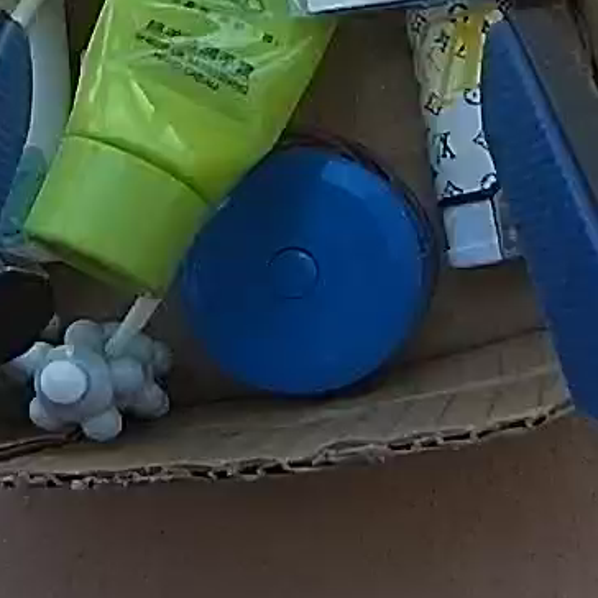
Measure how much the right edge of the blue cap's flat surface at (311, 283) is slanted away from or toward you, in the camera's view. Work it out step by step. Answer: Normal (right, down, forward): (-0.09, 0.21, -0.97)
Result: Toward me by 5°.
